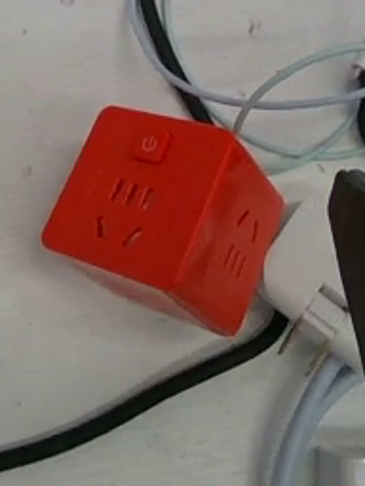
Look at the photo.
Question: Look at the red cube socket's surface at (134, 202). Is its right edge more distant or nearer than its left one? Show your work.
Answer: Normal (right, down, forward): x=-0.38, y=-0.32, z=-0.87
Result: nearer

